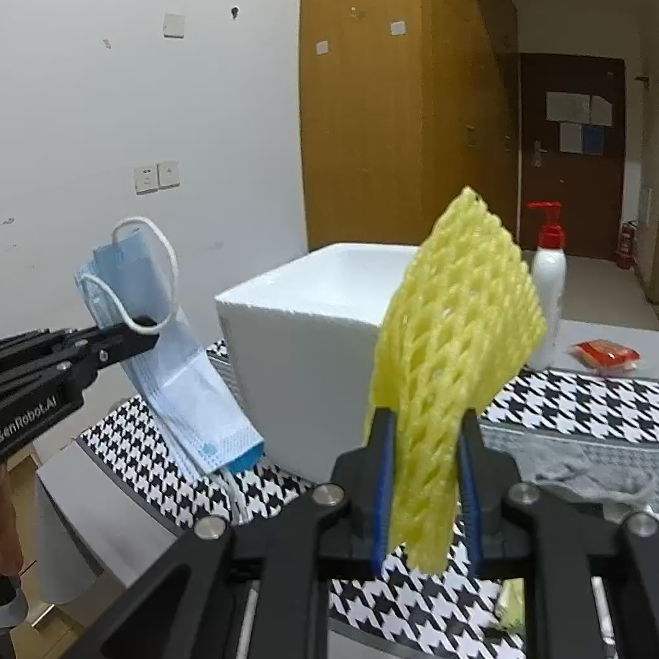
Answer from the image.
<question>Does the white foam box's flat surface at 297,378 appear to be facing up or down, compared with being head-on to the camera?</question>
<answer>down</answer>
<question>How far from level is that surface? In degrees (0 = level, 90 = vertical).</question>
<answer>90 degrees</answer>
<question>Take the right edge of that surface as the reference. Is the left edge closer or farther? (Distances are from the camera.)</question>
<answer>farther</answer>
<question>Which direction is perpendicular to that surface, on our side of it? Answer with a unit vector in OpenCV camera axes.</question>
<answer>(-0.55, 0.40, -0.73)</answer>
